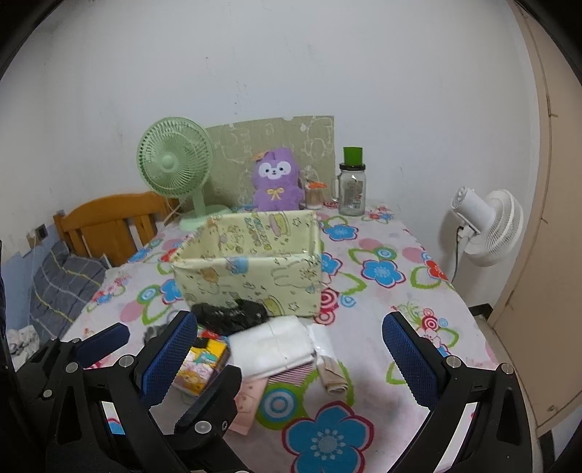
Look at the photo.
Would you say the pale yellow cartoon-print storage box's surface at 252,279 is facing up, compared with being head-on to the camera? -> no
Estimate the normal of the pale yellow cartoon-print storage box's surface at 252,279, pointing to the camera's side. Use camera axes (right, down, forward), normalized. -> (-0.05, 0.47, -0.88)
